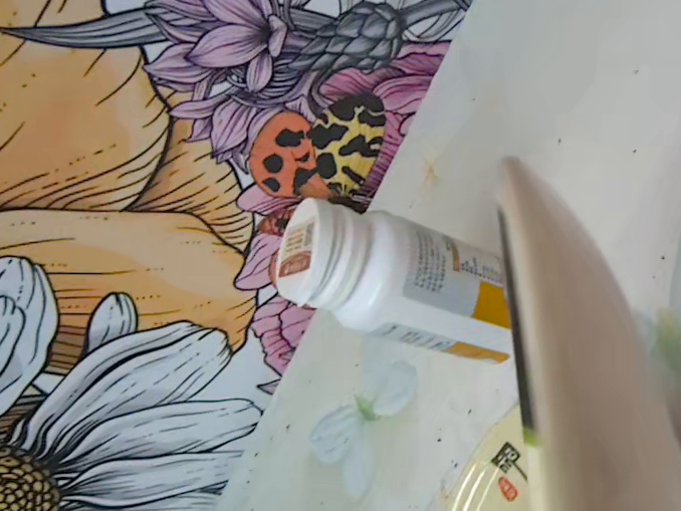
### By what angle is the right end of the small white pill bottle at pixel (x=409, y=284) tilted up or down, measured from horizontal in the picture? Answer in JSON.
{"direction": "down", "degrees": 19}

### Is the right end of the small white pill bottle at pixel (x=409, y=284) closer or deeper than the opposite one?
Deeper.

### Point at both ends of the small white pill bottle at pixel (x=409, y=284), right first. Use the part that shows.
(x=521, y=323) and (x=281, y=240)

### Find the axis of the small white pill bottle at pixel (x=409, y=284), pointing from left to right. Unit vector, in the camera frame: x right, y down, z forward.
[0.91, 0.32, 0.27]

